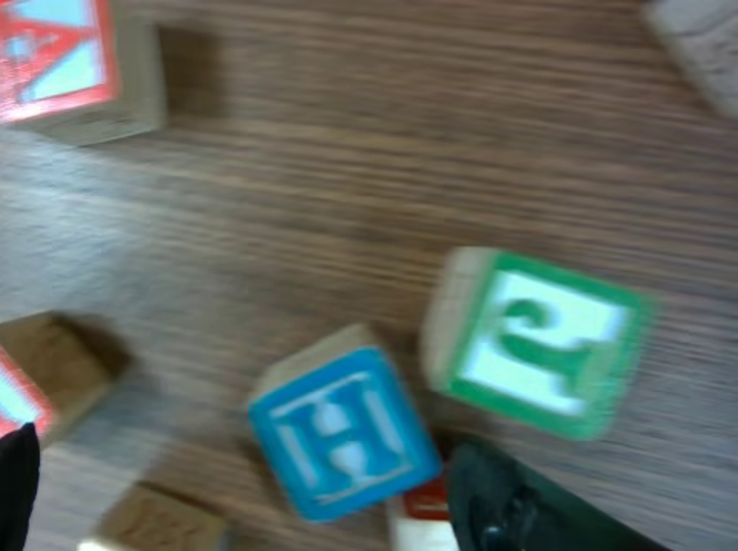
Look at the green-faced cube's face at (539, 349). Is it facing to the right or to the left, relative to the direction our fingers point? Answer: To the left.
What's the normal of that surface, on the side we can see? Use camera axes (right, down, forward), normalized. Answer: (0.04, 0.05, -1.00)
